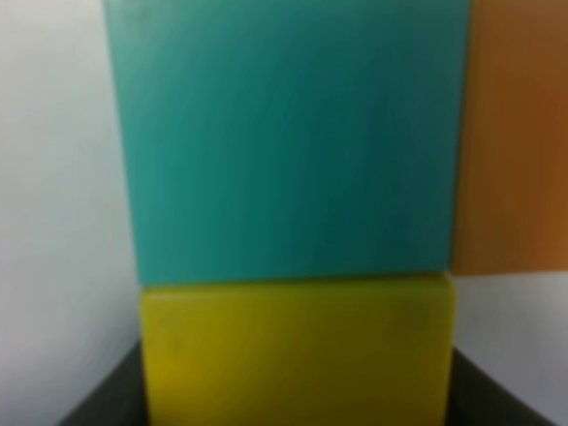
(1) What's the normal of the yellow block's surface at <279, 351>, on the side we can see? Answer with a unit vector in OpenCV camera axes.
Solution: [0.08, 0.41, -0.91]
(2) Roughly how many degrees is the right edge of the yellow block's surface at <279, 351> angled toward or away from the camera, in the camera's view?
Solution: away by 5°
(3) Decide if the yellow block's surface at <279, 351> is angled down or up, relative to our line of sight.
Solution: down
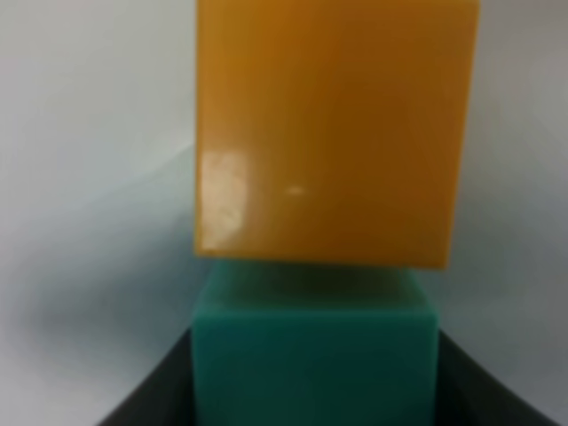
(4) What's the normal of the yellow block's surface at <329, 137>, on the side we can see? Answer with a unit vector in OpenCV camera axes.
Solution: [-0.04, 0.15, -0.99]
